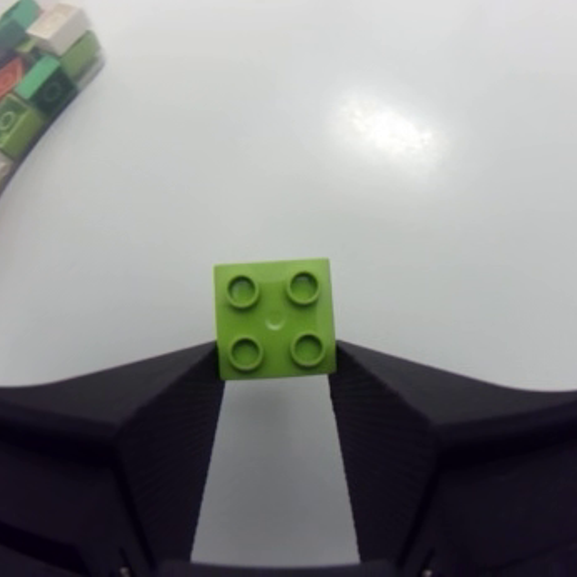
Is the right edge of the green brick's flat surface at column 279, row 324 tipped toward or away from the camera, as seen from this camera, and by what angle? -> Away by 1°
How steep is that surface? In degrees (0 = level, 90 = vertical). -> 5°
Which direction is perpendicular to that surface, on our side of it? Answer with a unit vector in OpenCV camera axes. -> (0.04, -0.13, -0.99)
